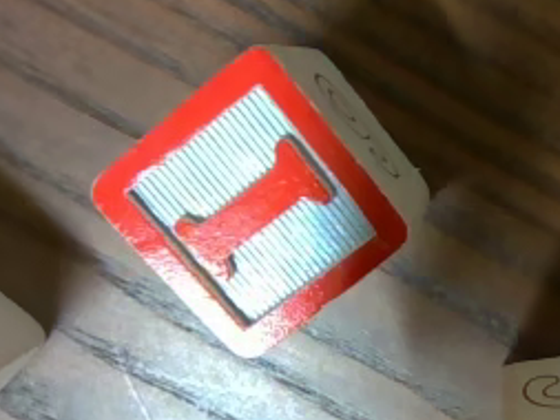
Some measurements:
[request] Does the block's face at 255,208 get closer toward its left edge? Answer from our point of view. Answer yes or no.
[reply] no
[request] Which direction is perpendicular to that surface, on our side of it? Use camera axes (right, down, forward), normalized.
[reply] [-0.27, 0.19, -0.94]
